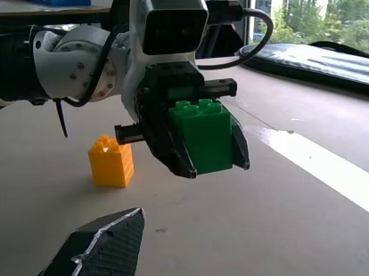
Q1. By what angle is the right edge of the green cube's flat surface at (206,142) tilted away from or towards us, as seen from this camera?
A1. 6° away from us.

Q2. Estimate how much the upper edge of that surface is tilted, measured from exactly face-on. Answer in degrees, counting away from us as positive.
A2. -17

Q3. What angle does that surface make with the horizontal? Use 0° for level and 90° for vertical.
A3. 83°.

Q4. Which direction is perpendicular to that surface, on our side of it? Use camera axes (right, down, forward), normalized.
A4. (0.04, 0.29, -0.96)

